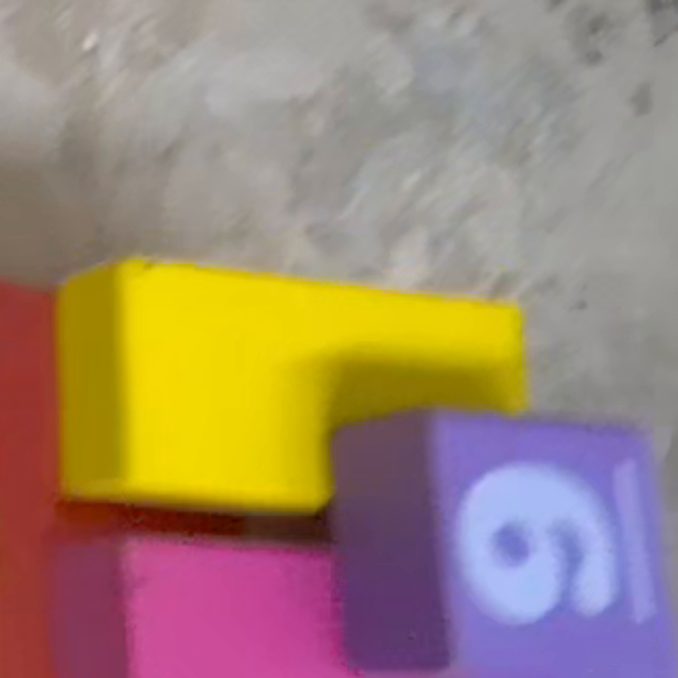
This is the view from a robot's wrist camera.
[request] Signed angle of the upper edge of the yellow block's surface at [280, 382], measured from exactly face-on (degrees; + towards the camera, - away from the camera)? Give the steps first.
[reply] Normal (right, down, forward): [0.68, -0.18, -0.71]
Result: -12
